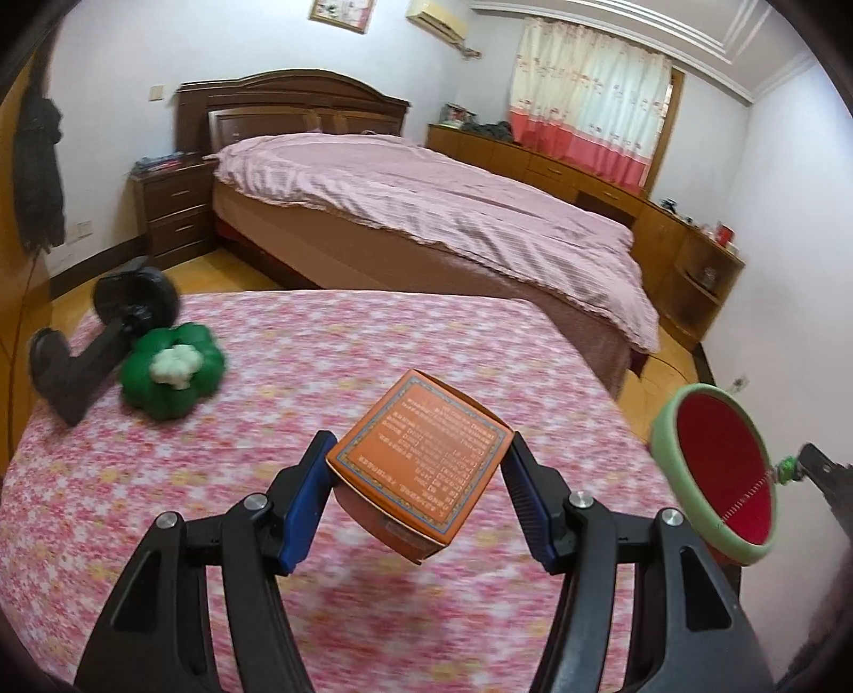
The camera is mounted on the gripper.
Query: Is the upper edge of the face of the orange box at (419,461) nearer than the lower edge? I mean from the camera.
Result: no
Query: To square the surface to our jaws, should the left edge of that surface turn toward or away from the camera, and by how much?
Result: turn it 8° away from the camera
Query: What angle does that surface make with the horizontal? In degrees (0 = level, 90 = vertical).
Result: 9°
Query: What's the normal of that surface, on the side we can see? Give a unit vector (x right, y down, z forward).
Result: x=0.16, y=-0.67, z=-0.72
